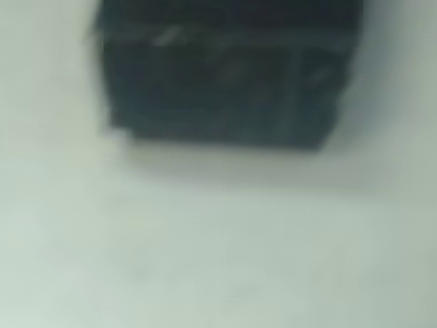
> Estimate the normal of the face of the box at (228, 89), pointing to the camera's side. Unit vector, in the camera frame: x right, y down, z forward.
[-0.18, 0.59, -0.79]
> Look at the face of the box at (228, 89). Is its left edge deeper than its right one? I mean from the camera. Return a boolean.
true
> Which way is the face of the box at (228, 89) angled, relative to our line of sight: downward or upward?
down
